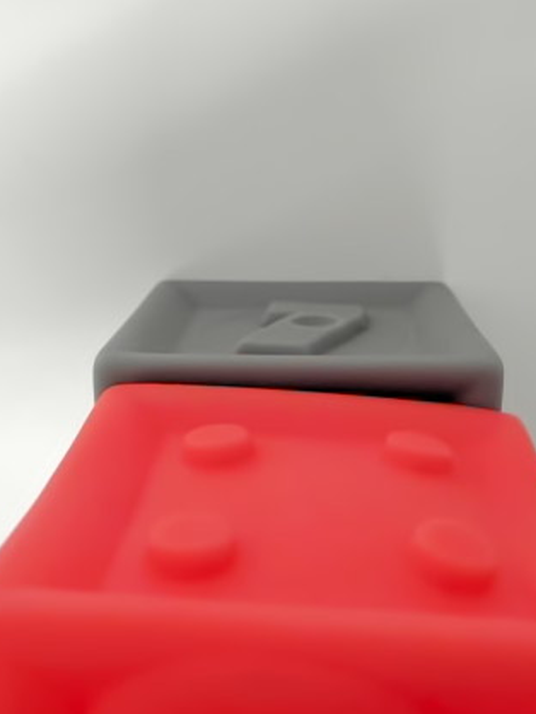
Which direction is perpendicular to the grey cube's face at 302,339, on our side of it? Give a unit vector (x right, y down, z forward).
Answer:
[-0.02, -0.96, -0.26]
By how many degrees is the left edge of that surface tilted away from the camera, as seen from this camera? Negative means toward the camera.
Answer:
1
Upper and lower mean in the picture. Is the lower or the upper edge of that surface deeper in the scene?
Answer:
upper
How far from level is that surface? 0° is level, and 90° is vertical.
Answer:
89 degrees
